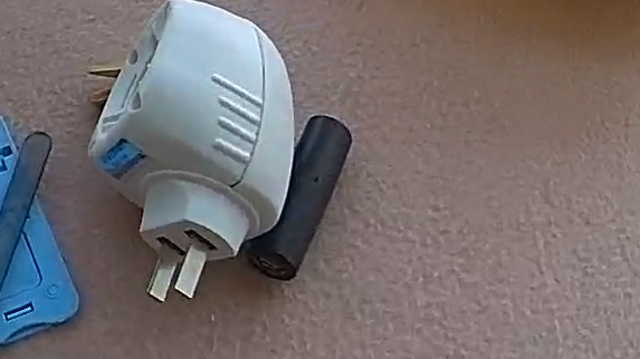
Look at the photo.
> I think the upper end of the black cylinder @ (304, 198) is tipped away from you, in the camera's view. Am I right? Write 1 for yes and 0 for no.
1
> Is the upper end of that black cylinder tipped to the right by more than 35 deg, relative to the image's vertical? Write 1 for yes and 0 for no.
0
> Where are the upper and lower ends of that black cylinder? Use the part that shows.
(334, 118) and (271, 278)
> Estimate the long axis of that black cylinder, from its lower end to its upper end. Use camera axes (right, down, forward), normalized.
[0.32, -0.79, 0.53]
